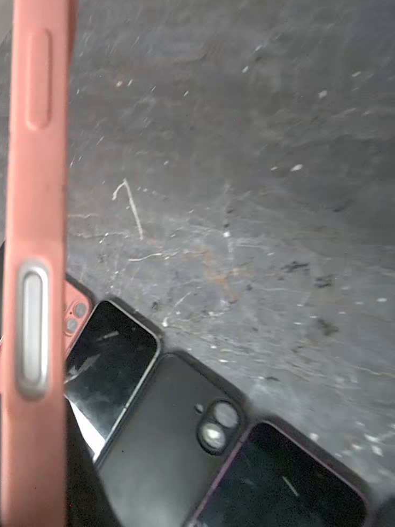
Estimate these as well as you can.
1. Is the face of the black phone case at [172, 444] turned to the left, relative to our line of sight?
Yes.
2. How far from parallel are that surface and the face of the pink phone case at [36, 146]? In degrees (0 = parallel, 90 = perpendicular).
36 degrees.
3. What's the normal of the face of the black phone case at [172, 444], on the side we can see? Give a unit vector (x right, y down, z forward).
[-0.15, -0.23, -0.96]
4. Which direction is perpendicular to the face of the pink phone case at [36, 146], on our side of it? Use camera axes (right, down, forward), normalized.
[0.39, 0.04, -0.92]
